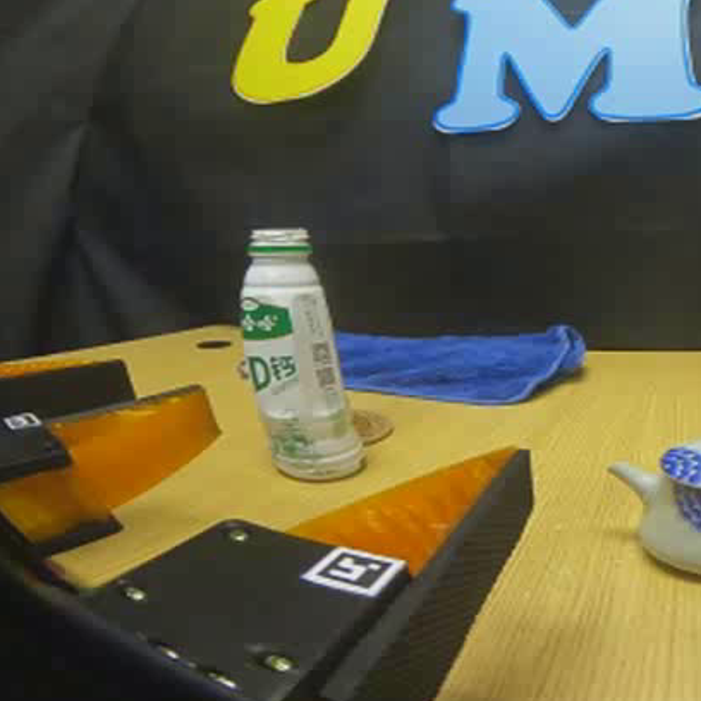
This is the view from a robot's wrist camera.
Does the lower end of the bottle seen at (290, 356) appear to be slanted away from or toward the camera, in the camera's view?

away from the camera

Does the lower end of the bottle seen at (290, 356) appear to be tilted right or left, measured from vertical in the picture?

right

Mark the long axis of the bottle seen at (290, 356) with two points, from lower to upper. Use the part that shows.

(321, 481) and (273, 228)

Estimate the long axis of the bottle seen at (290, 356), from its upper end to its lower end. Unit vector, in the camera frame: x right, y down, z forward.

(0.13, 0.97, 0.20)

